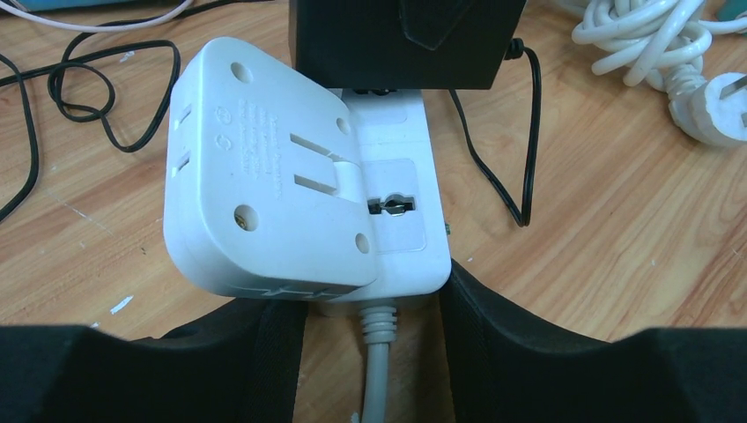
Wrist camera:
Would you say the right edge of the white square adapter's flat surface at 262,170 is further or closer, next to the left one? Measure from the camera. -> Further
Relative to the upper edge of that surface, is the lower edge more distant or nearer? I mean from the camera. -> Nearer
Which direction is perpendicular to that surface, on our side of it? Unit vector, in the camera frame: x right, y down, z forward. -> x=0.74, y=-0.39, z=-0.55
